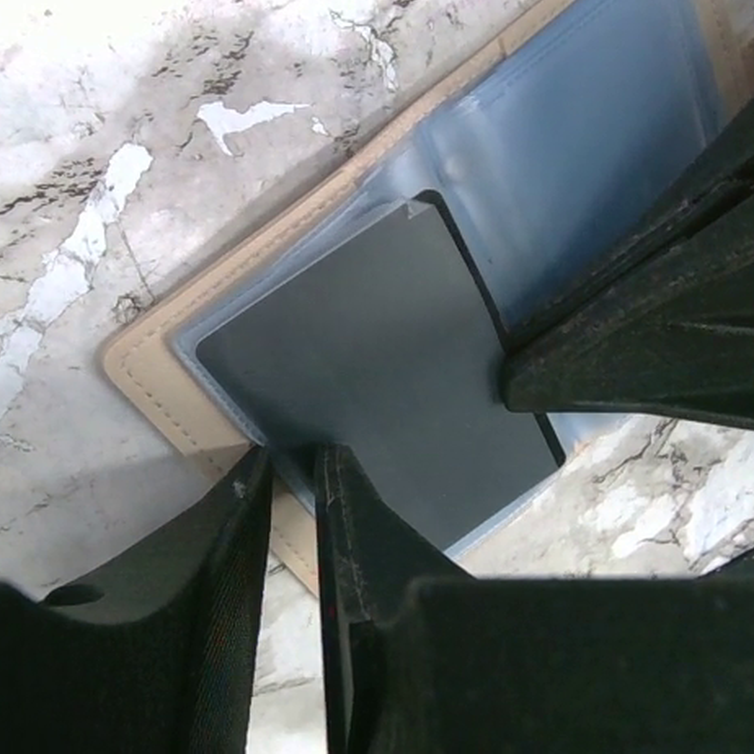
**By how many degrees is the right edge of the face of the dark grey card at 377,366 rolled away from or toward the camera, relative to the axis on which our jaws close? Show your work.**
Normal (right, down, forward): [0.39, 0.33, -0.86]
Line between the fingertips: [1.00, 0.00, 0.08]
Result: Away by 18 degrees

